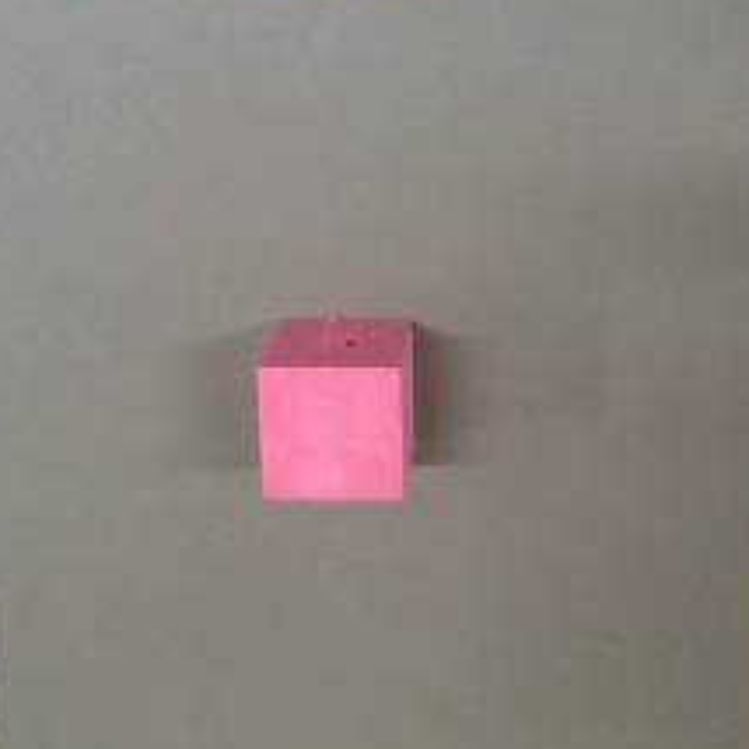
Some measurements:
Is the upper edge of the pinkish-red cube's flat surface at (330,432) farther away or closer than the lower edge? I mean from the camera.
closer
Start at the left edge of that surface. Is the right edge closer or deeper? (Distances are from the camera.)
closer
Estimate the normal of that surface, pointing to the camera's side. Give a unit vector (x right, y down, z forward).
[-0.10, 0.33, -0.94]
